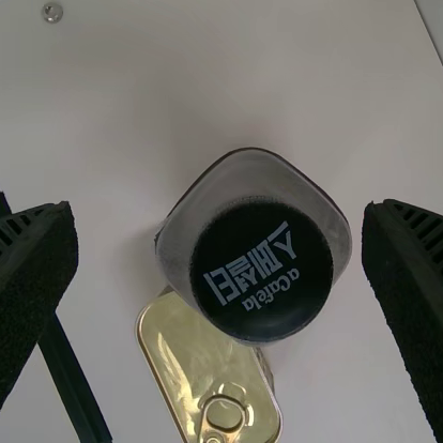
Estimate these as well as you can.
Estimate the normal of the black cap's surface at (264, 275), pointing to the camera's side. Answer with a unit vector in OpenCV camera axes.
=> x=-0.05, y=0.08, z=-1.00
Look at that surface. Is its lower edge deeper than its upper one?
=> yes
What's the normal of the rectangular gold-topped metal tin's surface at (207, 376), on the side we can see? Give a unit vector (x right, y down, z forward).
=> x=-0.08, y=0.13, z=-0.99
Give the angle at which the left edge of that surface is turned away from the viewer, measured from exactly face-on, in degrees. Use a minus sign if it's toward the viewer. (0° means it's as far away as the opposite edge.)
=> 7
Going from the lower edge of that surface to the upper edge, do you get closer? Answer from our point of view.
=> yes
